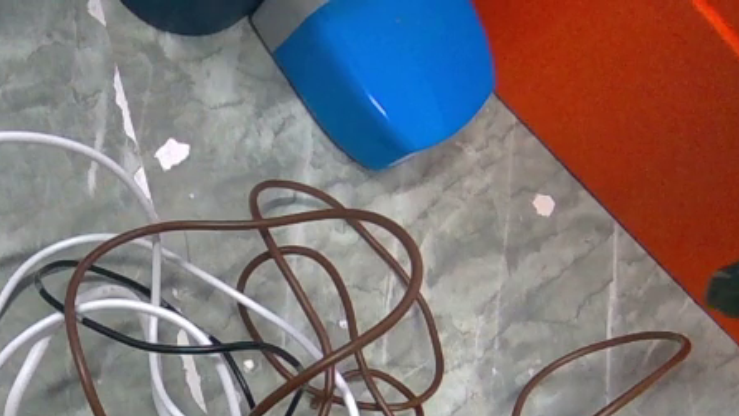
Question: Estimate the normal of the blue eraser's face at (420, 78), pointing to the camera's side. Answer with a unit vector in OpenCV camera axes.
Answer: [0.57, -0.19, -0.80]

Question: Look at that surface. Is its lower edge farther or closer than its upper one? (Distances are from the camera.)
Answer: closer

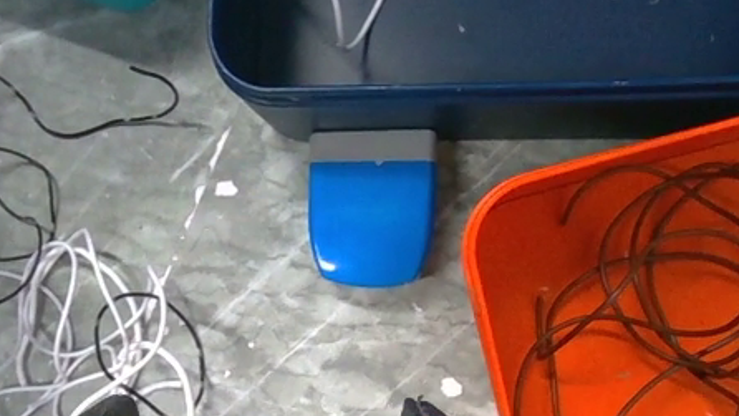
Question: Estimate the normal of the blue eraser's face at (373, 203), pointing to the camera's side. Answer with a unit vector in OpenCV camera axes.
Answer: [-0.15, -0.09, -0.99]

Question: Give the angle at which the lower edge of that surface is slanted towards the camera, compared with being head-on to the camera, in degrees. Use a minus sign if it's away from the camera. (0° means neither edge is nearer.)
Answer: 6

